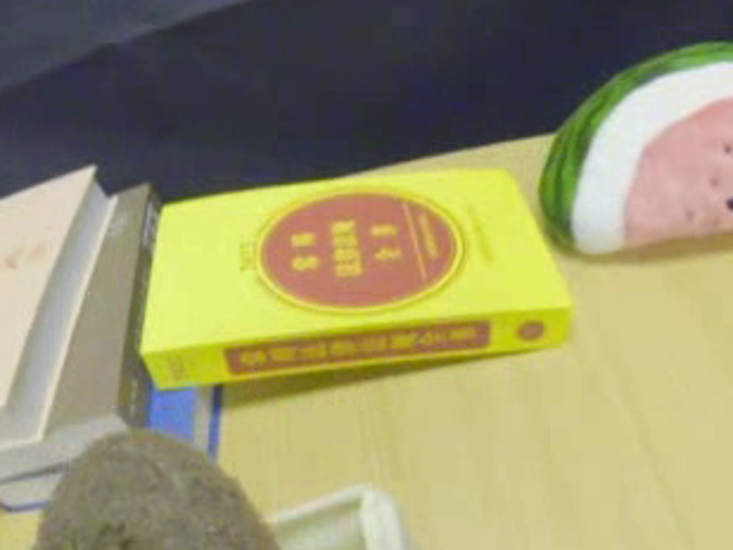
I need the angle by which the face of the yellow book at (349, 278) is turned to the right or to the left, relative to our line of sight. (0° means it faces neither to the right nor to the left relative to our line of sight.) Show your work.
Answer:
Normal (right, down, forward): [-0.05, -0.74, -0.67]
Result: To the left by 6 degrees.
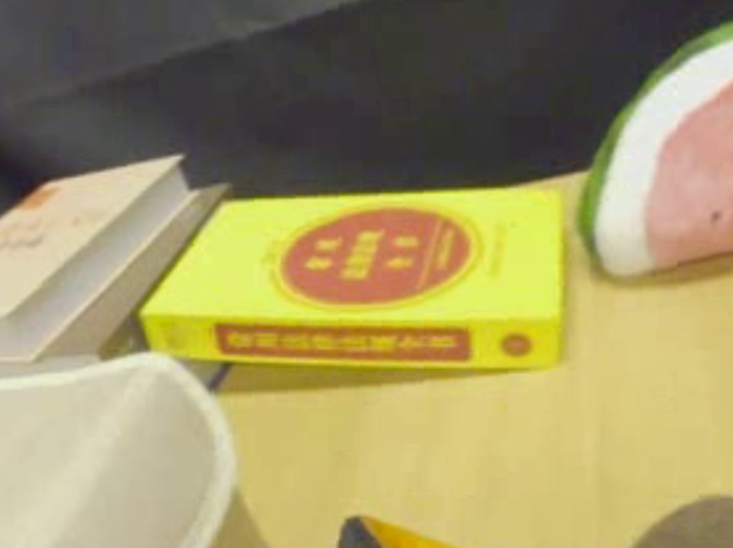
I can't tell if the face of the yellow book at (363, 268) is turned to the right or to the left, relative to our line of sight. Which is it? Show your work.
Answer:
Normal (right, down, forward): [-0.13, -0.81, -0.58]
Result: To the left.
